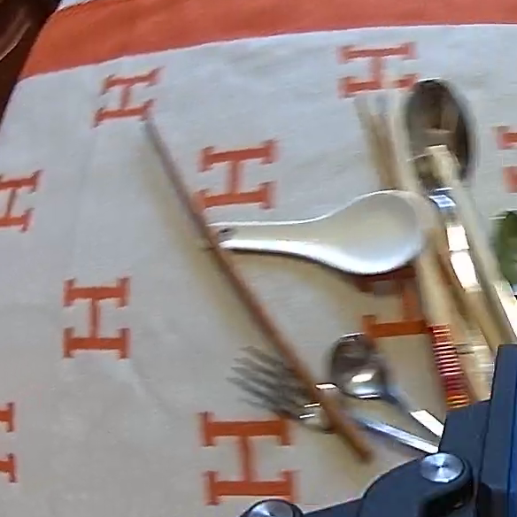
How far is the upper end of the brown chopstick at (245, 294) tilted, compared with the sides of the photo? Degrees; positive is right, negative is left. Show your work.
Ends: upper (142, 117); lower (371, 458)
Result: -34
